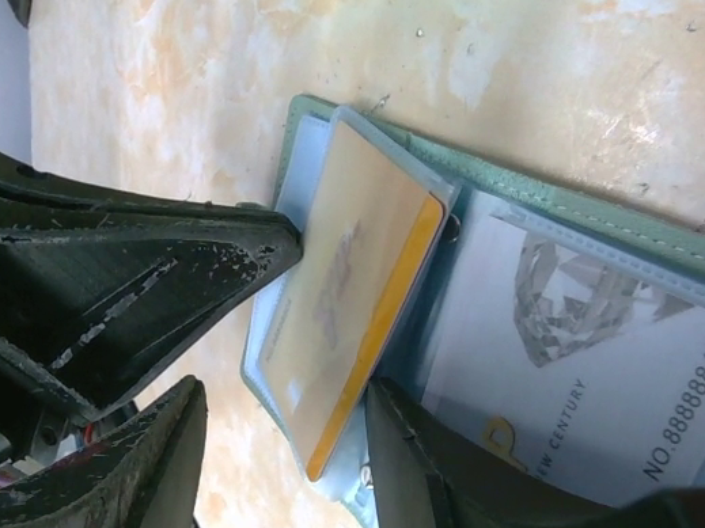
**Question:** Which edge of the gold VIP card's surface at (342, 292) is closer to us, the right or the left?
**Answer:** Right

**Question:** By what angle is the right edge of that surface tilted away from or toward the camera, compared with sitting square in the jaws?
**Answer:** Toward by 63°

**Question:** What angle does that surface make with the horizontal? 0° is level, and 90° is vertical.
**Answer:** 11°

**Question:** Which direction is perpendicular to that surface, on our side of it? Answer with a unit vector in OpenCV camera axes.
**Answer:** [-0.85, -0.10, -0.52]

